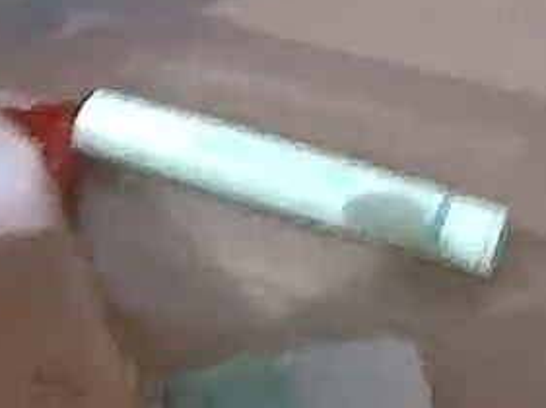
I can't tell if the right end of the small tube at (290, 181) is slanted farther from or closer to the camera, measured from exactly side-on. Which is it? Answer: Closer to the camera.
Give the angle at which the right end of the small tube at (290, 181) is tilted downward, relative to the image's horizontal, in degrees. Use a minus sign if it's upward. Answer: 17
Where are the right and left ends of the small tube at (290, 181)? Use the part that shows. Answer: (503, 245) and (77, 117)
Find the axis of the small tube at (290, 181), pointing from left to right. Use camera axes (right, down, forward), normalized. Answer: [0.91, 0.28, -0.29]
